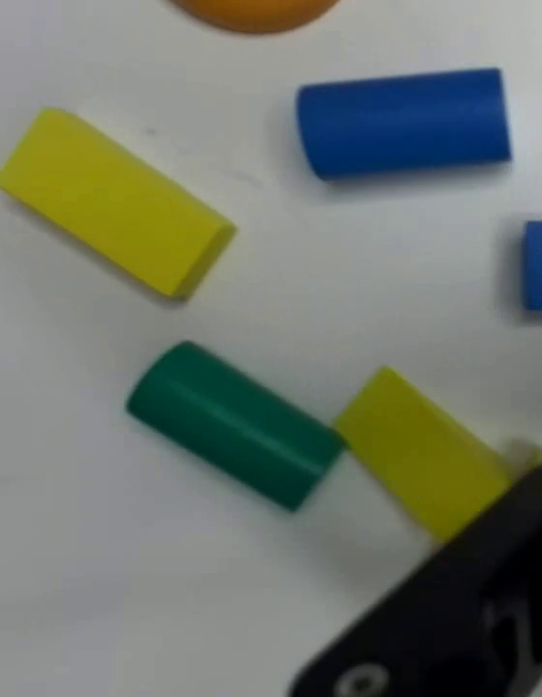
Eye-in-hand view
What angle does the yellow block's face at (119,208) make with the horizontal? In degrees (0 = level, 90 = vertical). 2 degrees
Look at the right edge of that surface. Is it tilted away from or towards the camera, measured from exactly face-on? towards
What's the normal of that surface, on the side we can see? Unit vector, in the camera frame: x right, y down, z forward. x=-0.33, y=0.12, z=-0.93
